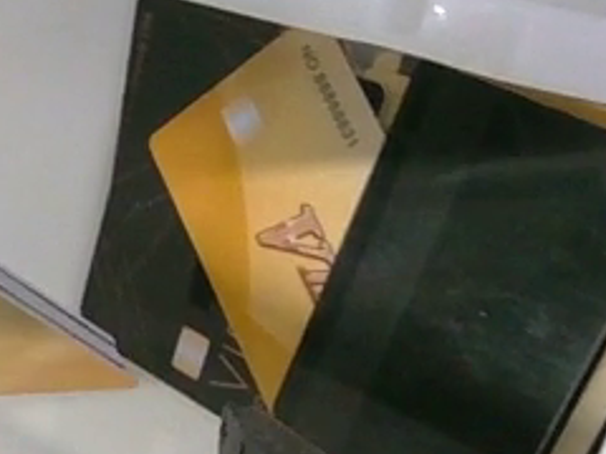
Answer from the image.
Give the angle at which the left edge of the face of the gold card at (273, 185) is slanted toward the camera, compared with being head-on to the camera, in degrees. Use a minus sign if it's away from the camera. -33
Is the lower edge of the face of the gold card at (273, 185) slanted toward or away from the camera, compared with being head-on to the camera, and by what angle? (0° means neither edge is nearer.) 2° away
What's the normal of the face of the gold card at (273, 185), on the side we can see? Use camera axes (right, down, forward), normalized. [-0.53, 0.06, -0.85]
